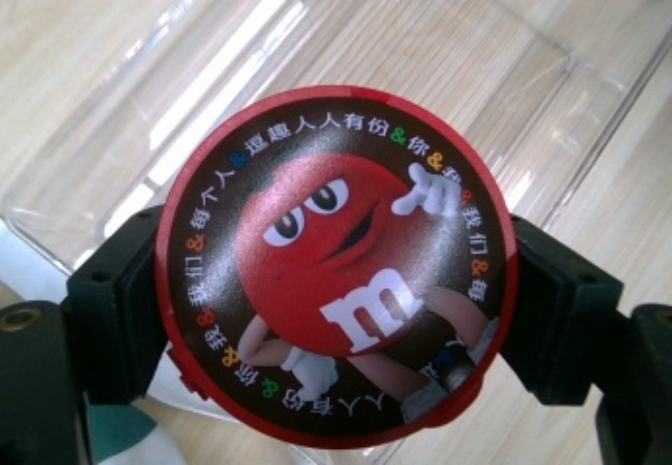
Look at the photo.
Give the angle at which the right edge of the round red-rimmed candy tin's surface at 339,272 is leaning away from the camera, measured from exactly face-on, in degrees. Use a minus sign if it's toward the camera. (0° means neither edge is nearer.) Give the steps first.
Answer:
Normal (right, down, forward): (0.10, -0.02, -0.99)
Result: 6
